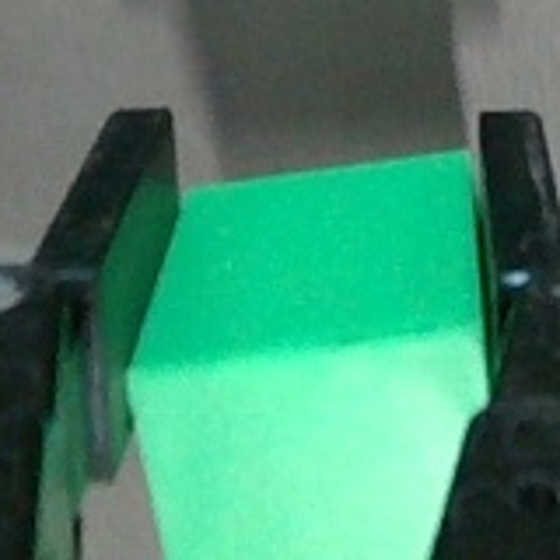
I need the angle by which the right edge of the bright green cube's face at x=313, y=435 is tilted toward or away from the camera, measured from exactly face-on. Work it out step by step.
Normal (right, down, forward): (-0.02, 0.55, -0.84)
Result: 0 degrees.

